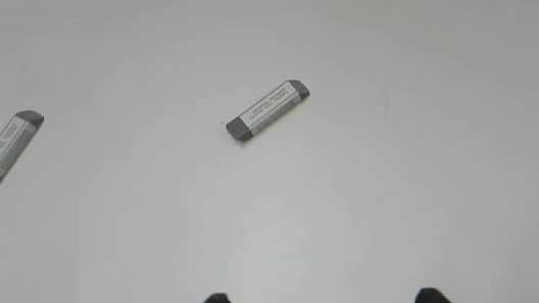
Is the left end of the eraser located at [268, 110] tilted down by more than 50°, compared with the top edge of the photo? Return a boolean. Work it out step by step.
Ends: left [232, 137]; right [303, 83]
Result: False
